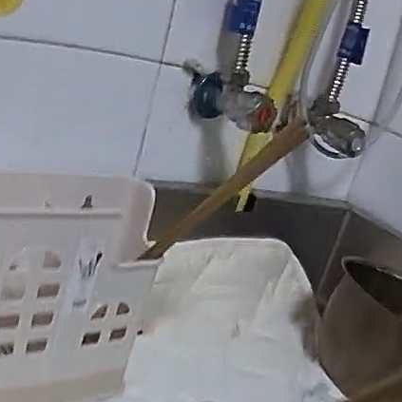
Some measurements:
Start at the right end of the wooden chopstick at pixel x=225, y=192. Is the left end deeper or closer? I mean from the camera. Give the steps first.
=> Ends: left x=143, y=262; right x=307, y=124
Axis, right to left (right, down, forward): x=-0.71, y=0.62, z=0.35
Result: Deeper.
